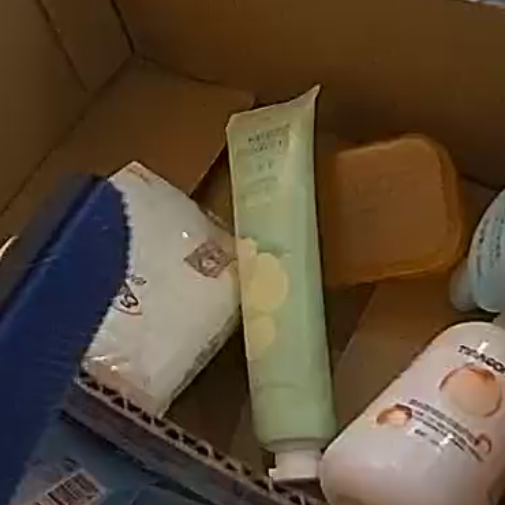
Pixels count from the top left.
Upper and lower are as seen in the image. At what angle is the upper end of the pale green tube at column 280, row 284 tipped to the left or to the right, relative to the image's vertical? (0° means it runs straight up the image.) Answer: To the left by 5 deg
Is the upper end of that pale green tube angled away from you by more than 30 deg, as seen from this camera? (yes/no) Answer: No
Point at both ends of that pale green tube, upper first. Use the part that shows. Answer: column 268, row 86 and column 299, row 480
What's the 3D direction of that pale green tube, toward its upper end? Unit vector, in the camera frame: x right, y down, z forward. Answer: x=-0.04, y=-0.94, z=0.34
